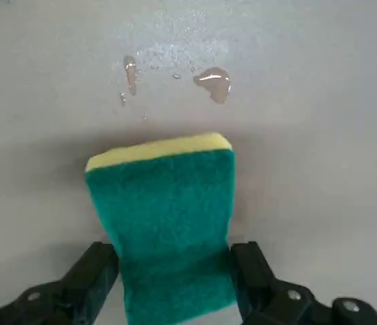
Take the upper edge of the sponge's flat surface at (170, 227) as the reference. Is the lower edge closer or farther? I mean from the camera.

Farther

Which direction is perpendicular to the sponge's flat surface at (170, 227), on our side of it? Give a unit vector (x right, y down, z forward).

x=0.13, y=0.26, z=-0.96

